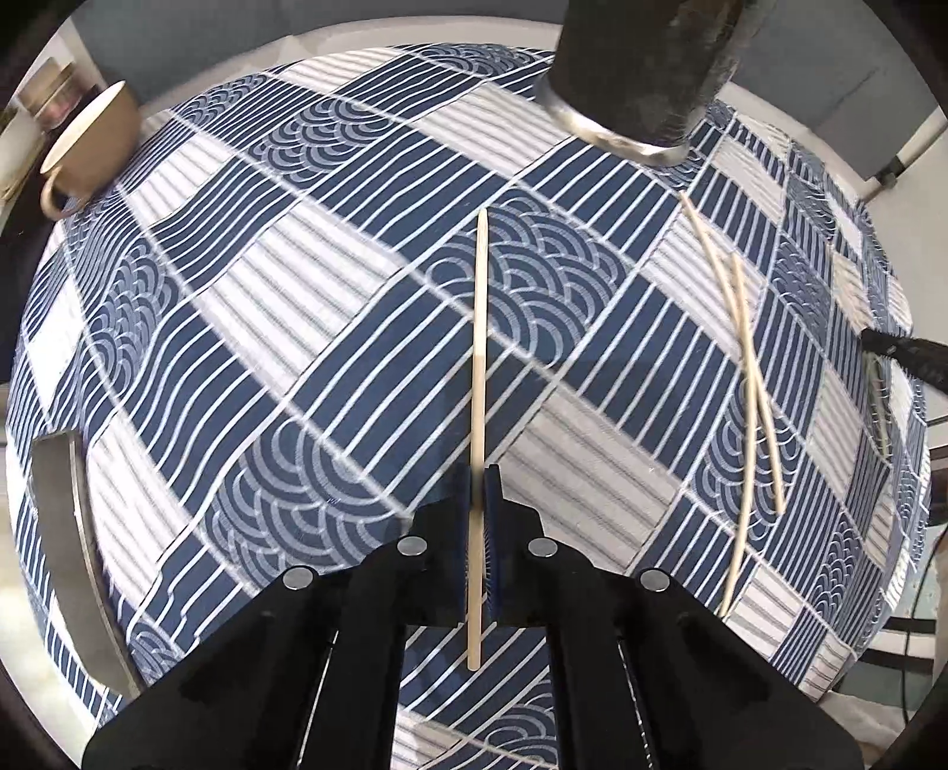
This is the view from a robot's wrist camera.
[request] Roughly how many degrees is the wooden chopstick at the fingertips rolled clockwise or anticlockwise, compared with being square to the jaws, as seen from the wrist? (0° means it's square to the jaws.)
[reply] 1 deg clockwise
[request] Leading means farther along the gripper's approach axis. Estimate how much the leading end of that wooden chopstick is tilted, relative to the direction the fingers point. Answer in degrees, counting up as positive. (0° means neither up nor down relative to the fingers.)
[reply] 61
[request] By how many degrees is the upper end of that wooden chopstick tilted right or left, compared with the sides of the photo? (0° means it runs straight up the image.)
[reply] 1 deg right
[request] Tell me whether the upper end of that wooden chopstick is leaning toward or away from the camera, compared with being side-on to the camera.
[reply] away
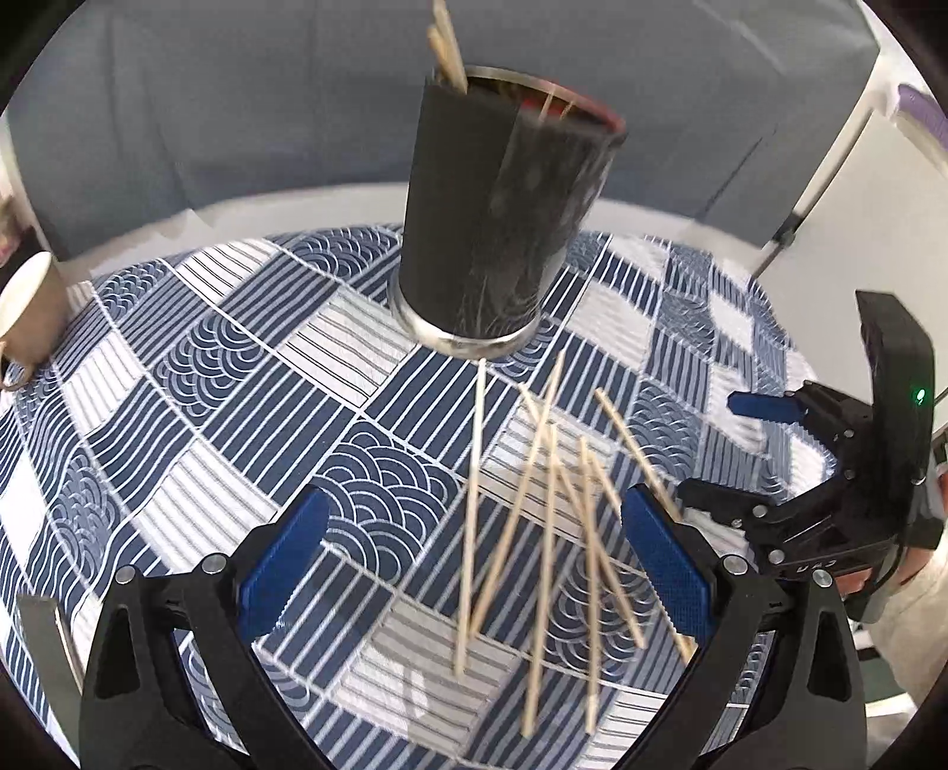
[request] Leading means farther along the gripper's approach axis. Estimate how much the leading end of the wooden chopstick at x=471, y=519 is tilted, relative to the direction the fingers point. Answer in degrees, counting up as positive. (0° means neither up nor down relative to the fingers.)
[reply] 44
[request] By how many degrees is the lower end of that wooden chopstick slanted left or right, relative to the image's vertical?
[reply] 4 deg left
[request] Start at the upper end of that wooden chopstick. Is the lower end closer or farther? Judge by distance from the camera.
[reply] closer
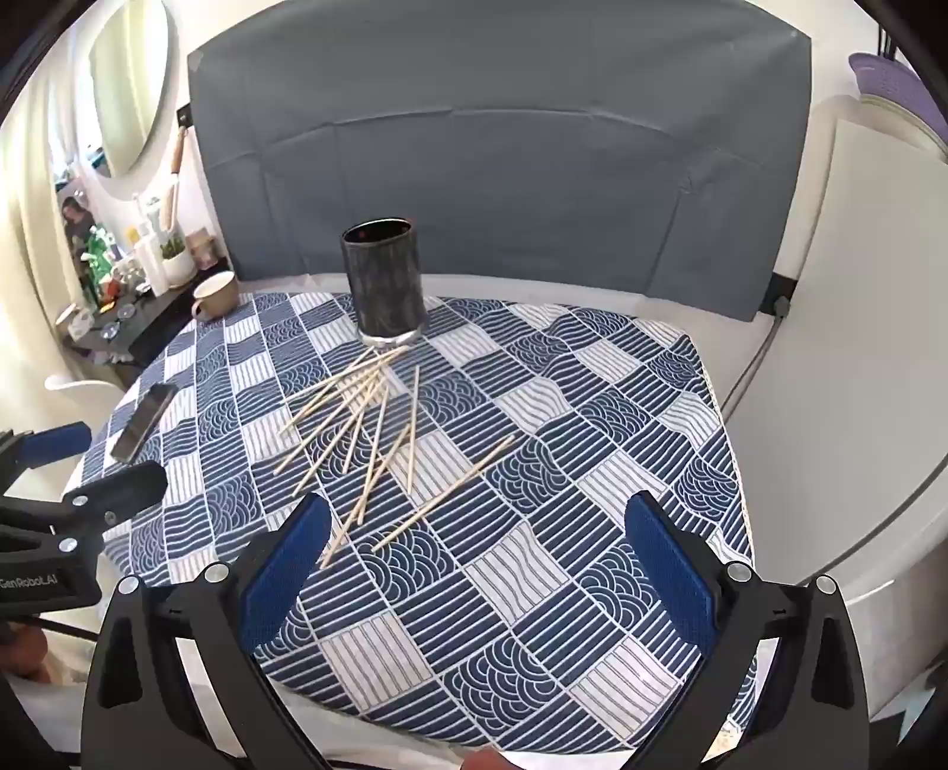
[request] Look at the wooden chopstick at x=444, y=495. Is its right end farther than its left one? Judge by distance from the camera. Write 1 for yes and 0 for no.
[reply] 1
